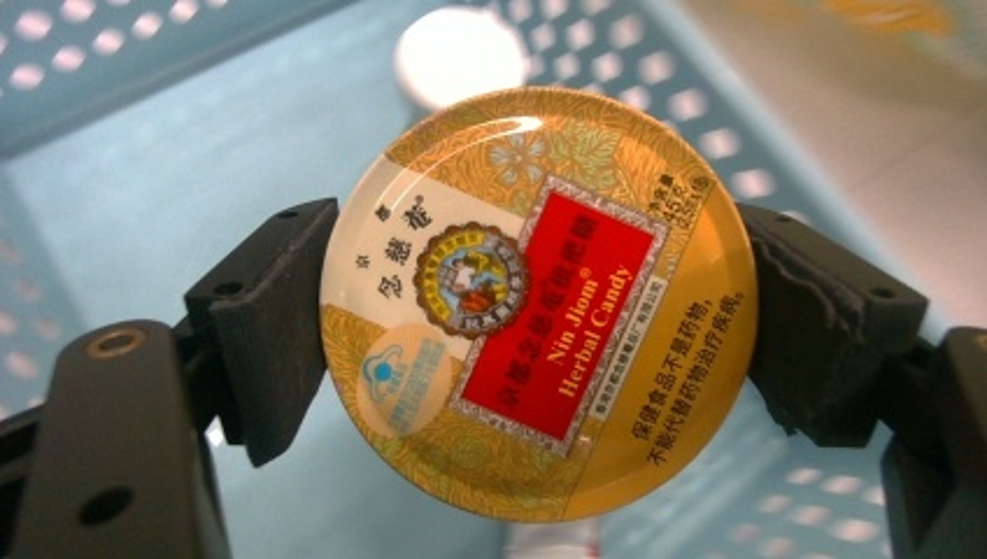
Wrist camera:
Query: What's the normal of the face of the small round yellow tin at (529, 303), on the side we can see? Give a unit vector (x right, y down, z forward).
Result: [-0.04, 0.05, -1.00]
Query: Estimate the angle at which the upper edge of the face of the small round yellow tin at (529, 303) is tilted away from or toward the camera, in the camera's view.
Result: 5 degrees toward
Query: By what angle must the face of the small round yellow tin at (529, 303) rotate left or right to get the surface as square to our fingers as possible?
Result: turn it 2 degrees right
